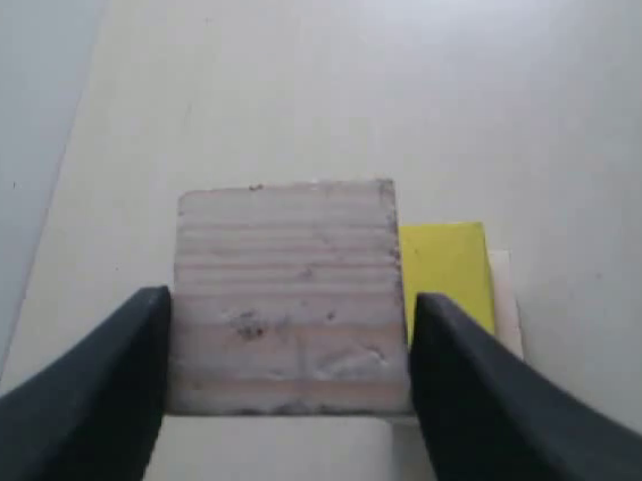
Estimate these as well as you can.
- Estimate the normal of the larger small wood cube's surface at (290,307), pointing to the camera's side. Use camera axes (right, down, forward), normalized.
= x=-0.12, y=-0.25, z=-0.96
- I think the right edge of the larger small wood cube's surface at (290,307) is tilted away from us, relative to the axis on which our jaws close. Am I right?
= no
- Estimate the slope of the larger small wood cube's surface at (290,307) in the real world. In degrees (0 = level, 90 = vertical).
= 14 degrees
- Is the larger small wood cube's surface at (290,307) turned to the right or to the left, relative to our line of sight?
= to the left
